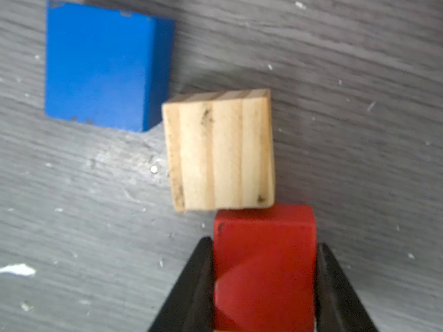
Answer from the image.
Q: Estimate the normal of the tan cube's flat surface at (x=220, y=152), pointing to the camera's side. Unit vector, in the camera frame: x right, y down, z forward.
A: [-0.21, 0.41, -0.89]
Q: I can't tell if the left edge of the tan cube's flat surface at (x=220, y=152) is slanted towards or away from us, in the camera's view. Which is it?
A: away
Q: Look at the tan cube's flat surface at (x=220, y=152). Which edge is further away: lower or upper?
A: lower
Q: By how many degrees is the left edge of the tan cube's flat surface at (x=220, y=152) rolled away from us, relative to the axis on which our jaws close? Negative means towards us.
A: 3
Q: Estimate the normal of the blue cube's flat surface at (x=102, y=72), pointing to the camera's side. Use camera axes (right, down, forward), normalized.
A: [-0.20, 0.40, -0.89]
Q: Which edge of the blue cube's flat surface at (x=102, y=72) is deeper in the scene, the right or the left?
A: left
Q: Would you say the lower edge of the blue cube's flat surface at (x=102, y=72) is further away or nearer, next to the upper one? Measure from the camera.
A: further away
